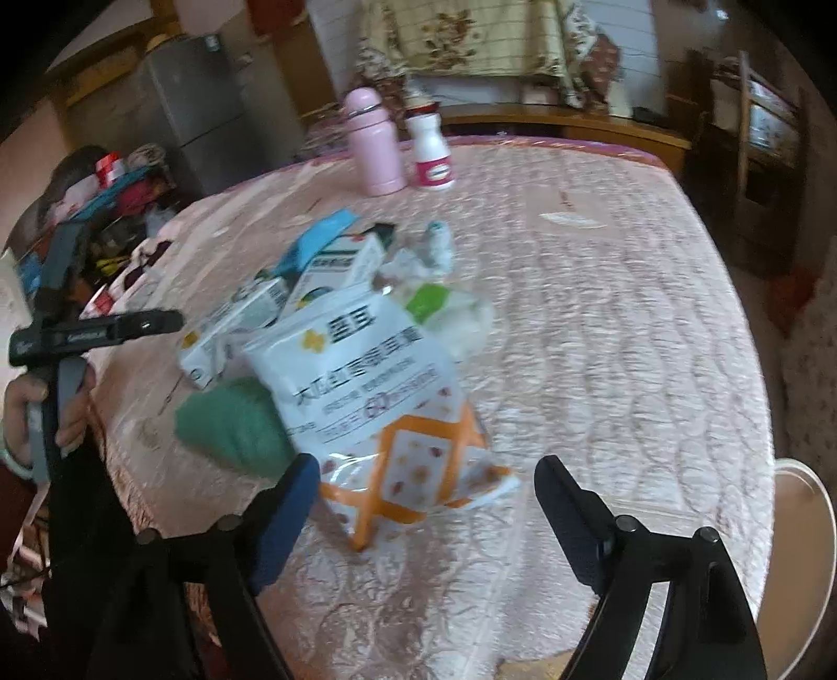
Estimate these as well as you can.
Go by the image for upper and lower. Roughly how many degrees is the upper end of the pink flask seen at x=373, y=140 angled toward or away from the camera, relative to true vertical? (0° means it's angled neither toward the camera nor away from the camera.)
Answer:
5 degrees away.
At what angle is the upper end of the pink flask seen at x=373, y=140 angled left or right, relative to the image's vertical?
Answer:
14 degrees left.
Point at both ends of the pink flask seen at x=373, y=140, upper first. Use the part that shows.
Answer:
x=360, y=87 and x=386, y=194
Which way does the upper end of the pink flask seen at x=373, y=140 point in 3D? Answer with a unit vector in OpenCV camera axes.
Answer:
(-0.18, -0.73, -0.66)
